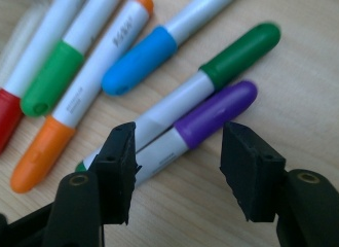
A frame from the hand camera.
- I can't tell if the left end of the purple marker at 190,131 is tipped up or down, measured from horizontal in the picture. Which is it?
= down
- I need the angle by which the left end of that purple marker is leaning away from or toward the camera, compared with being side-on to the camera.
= toward by 4 degrees
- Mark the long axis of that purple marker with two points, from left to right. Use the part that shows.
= 130,177 and 253,83
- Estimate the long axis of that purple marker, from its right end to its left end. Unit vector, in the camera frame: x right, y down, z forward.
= x=-0.79, y=0.61, z=-0.01
